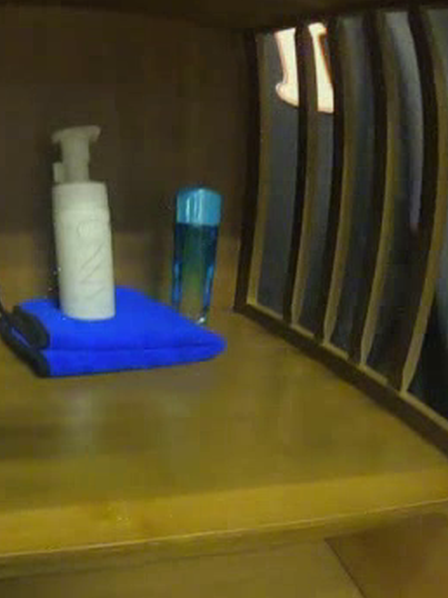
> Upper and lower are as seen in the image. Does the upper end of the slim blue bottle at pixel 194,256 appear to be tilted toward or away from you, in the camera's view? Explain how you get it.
Ends: upper 199,187; lower 187,326
Axis, lower to upper (right, down, forward): (0.14, -0.92, -0.37)
Result: Toward me
